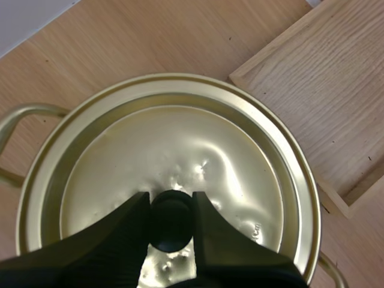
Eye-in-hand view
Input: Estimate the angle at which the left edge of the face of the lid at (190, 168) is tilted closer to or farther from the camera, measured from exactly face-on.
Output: 1° farther
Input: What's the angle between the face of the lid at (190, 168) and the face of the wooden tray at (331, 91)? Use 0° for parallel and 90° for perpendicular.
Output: 4°
